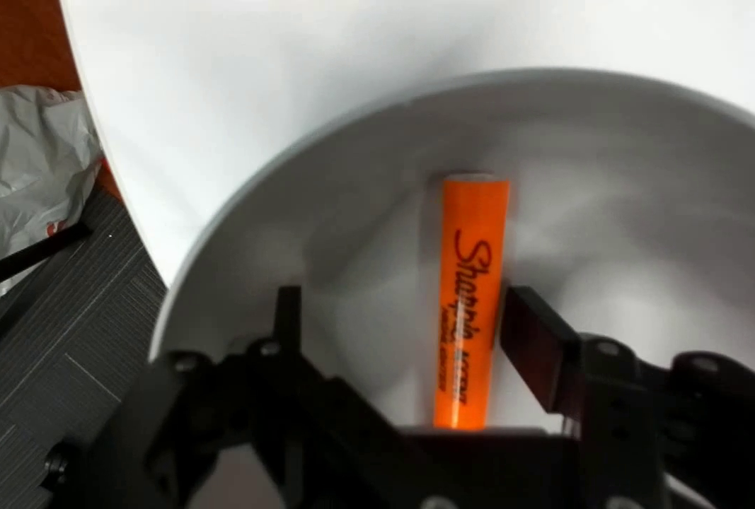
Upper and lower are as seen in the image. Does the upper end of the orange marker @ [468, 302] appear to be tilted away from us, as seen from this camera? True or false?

false

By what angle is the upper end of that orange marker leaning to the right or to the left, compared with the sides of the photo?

4 degrees right

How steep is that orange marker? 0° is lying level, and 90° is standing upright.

4 degrees

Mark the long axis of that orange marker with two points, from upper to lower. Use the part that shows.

[477, 178] and [459, 430]

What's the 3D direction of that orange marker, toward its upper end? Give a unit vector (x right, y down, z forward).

[0.01, -0.95, -0.32]

